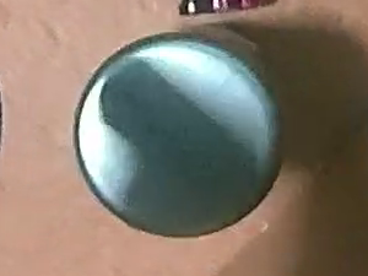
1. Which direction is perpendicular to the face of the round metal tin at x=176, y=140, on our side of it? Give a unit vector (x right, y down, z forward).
[-0.11, 0.19, -0.98]
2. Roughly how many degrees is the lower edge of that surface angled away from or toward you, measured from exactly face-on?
11 deg away
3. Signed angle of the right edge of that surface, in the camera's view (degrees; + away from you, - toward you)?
-7
